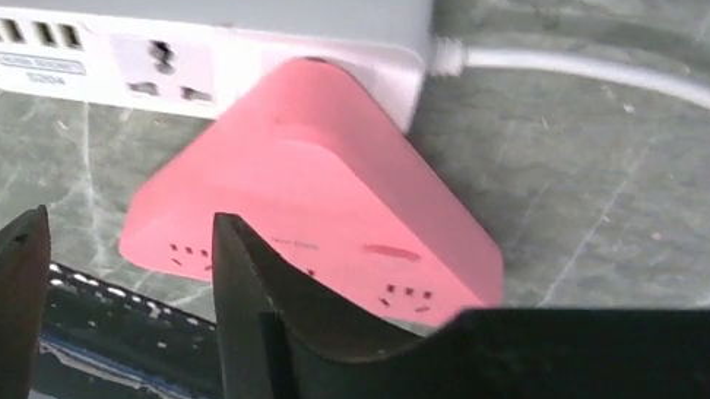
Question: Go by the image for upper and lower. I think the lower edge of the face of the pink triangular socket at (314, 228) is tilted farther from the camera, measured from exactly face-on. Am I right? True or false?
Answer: true

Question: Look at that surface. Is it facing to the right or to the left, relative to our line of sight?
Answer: to the left

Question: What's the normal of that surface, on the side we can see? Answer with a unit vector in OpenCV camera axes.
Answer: x=-0.11, y=0.83, z=-0.55

